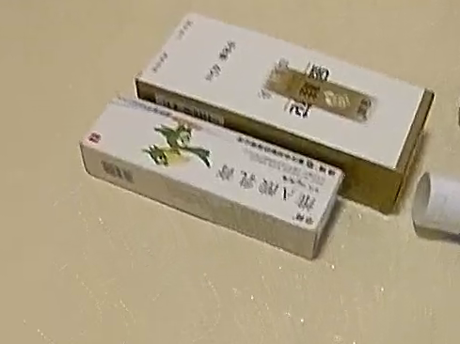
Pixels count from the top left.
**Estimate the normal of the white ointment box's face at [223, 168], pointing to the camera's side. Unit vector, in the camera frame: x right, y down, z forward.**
[-0.02, -0.55, -0.83]

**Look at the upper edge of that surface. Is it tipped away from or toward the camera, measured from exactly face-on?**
Away

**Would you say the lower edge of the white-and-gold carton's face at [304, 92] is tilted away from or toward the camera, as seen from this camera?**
Toward

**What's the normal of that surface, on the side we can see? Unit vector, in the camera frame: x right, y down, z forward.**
[-0.01, -0.57, -0.82]

